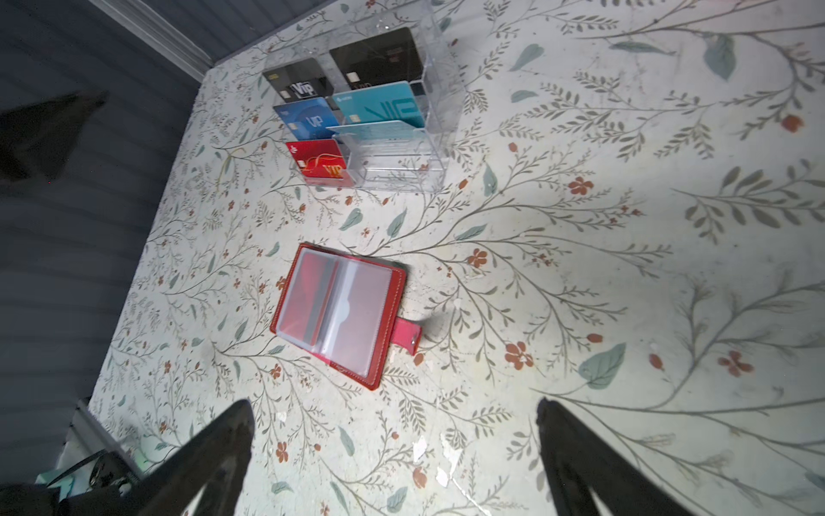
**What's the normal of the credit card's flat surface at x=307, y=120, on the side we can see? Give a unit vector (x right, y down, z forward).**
x=-0.38, y=0.84, z=-0.38

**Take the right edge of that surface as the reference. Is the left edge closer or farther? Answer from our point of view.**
farther

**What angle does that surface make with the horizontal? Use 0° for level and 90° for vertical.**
73°

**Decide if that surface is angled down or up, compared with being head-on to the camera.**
down

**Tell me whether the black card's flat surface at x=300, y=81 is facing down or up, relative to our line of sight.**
down

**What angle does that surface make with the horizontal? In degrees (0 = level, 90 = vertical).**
77°

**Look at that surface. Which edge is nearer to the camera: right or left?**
the right edge

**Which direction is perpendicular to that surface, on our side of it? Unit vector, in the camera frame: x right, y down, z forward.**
x=-0.36, y=0.87, z=-0.34

